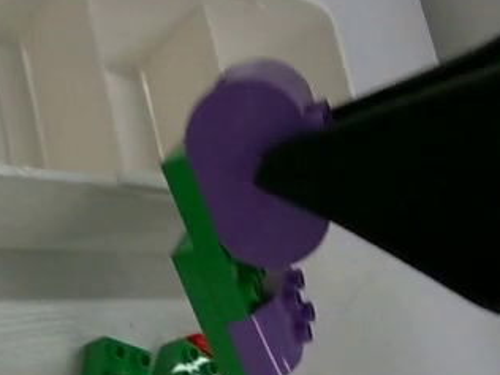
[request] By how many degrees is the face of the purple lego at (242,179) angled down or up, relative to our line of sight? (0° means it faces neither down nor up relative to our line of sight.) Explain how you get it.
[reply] Normal (right, down, forward): (-0.16, 0.36, -0.92)
Result: Down by 21°.
